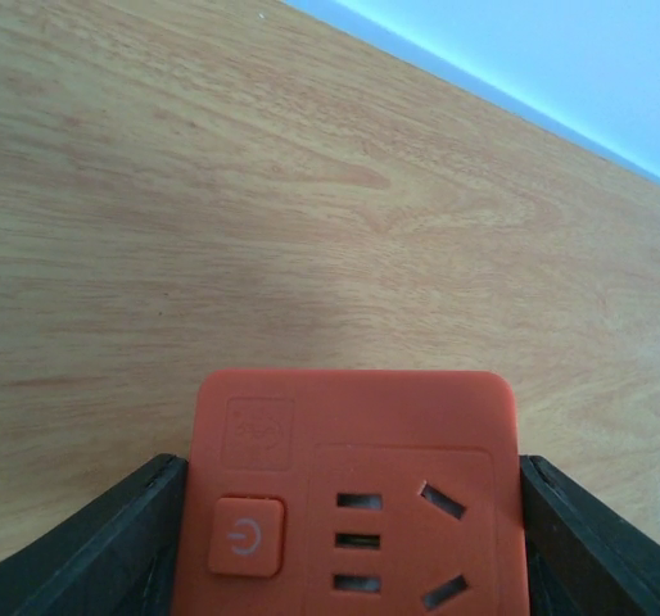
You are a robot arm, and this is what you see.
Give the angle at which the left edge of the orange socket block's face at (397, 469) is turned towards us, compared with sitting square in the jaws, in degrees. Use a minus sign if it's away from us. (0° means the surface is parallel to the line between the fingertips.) -6
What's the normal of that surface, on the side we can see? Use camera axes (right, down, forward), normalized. [-0.14, -0.36, -0.92]
